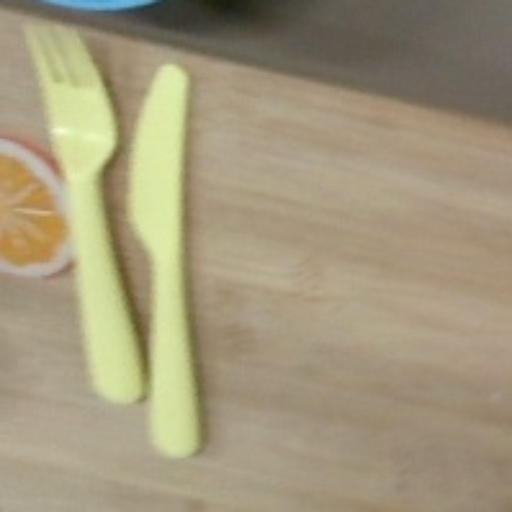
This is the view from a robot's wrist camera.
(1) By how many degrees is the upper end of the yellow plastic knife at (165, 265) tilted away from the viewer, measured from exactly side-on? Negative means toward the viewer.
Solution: -18
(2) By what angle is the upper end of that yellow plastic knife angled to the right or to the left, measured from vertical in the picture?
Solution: to the left by 4 degrees
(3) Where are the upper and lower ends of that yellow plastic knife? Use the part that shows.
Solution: (152, 63) and (178, 456)
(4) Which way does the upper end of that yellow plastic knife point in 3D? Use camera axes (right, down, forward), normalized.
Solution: x=0.01, y=-0.96, z=-0.29
